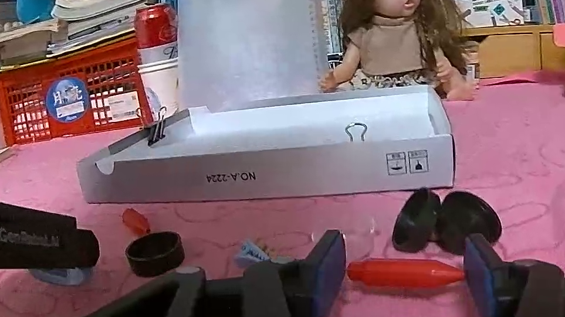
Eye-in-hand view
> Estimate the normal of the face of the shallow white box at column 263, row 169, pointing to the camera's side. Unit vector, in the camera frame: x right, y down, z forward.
[-0.25, 0.31, -0.92]
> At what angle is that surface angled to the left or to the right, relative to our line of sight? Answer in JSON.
{"direction": "left", "degrees": 18}
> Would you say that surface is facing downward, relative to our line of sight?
yep
